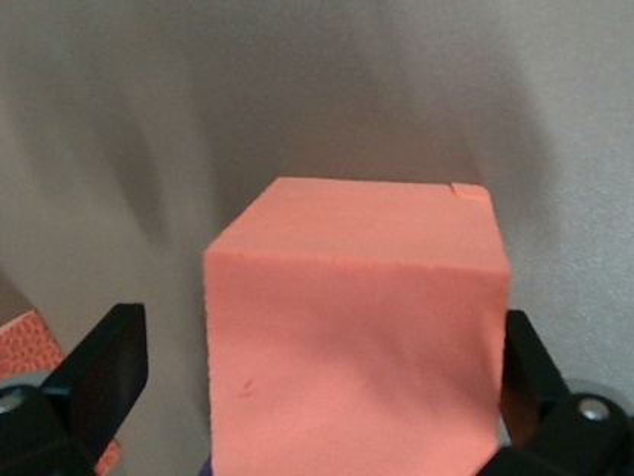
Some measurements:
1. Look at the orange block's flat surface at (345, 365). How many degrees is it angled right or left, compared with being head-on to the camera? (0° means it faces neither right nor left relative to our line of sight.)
Left by 7°.
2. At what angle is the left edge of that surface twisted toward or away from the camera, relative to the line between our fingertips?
Away by 5°.
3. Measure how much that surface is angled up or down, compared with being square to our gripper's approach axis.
Down by 3°.
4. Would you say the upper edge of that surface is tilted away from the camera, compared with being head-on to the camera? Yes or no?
No.
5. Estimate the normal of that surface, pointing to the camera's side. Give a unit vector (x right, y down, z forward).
(-0.16, 0.33, -0.93)
